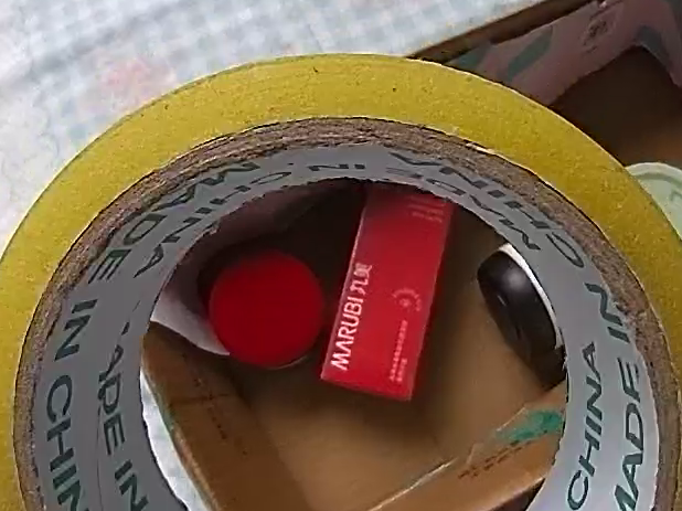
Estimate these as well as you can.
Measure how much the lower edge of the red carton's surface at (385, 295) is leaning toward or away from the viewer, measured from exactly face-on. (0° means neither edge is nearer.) 10 degrees toward
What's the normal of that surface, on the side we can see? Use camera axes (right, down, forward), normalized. [-0.02, -0.24, -0.97]
